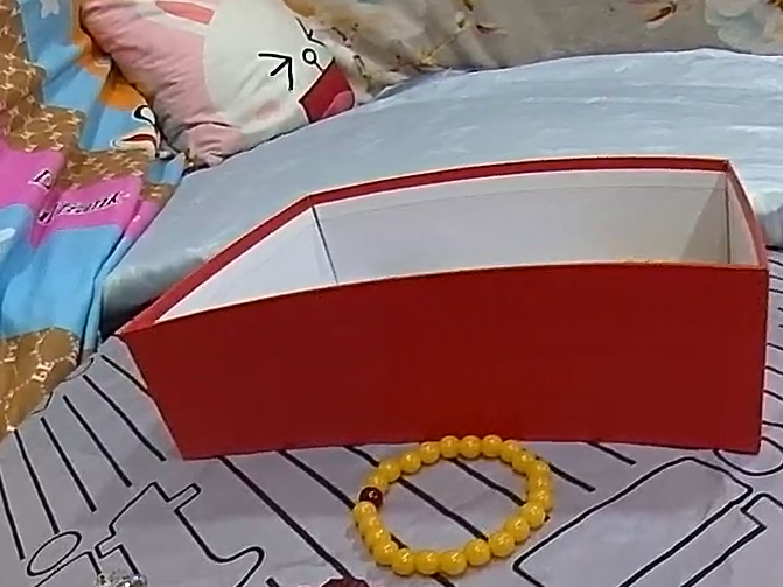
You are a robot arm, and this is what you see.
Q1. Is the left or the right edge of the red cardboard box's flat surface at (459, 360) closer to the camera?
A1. right

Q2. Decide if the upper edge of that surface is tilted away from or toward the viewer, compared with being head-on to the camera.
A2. toward

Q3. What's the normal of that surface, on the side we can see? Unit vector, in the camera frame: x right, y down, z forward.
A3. (-0.31, 0.42, -0.85)

